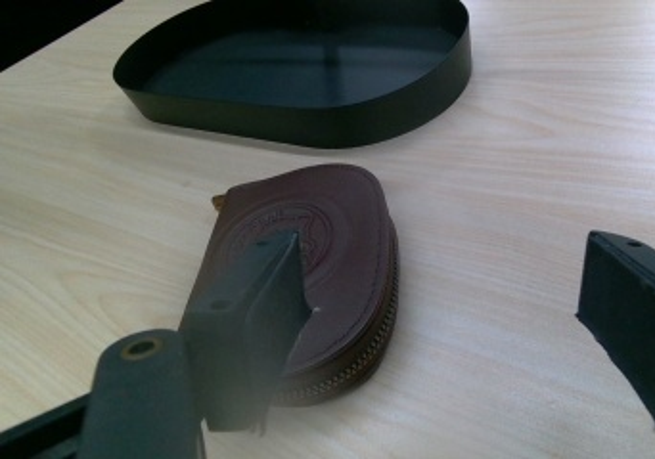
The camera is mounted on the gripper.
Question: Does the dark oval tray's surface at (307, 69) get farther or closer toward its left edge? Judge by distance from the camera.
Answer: farther

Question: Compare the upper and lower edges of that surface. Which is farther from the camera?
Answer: upper

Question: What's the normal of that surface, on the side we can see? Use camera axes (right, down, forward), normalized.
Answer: [-0.35, -0.61, -0.71]

